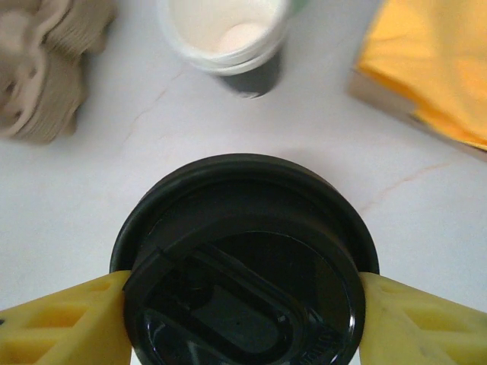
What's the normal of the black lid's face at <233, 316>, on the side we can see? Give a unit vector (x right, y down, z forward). x=0.04, y=0.26, z=-0.96
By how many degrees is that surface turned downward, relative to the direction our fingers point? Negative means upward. -11
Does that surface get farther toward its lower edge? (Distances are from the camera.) Yes
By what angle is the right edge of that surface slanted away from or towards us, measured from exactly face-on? Away by 1 degree
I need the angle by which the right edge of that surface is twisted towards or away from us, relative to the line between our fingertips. Away by 3 degrees
